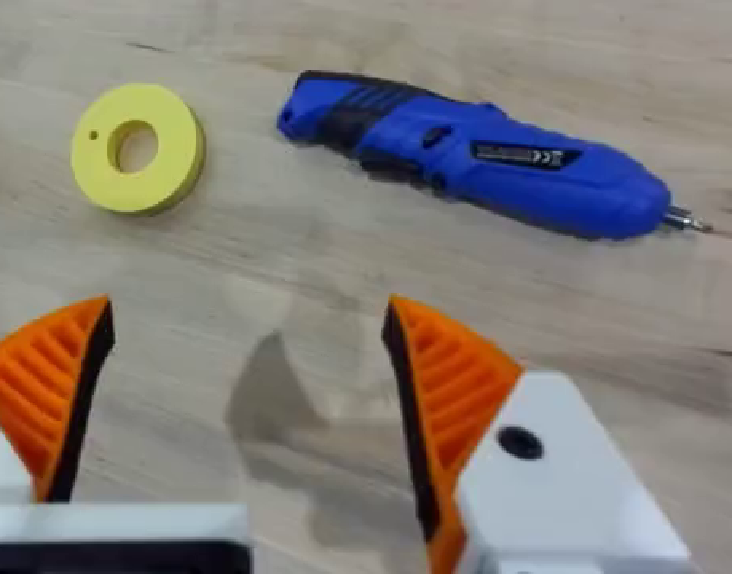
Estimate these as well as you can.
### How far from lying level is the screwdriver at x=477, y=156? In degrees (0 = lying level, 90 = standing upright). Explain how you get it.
Ends: right x=708, y=236; left x=288, y=90
Axis, left to right (right, down, forward): (0.91, 0.41, -0.10)
Up: (-0.01, -0.13, -0.99)
Result: 2°.

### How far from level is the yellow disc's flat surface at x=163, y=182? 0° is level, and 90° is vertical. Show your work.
Normal (right, down, forward): (-0.02, -0.12, -0.99)
Up: (-0.01, -0.13, -0.99)
Result: 1°.

